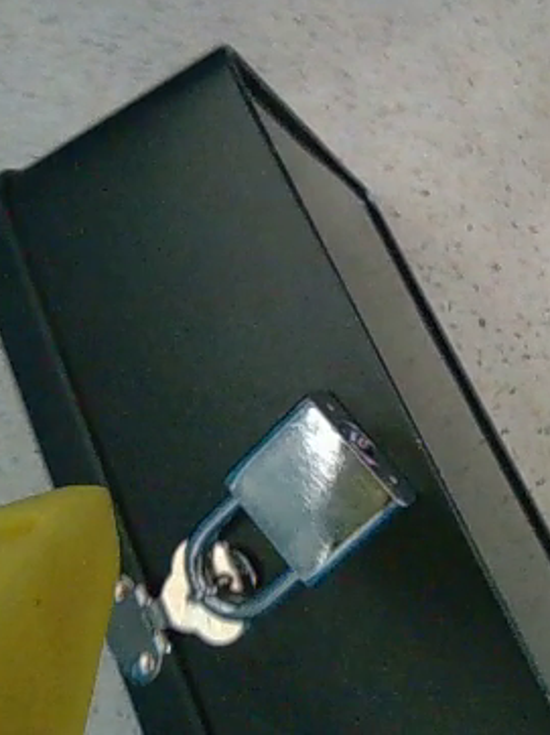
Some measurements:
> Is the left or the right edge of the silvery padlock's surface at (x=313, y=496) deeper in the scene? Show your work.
Normal (right, down, forward): [-0.35, -0.01, -0.93]
Result: the left edge
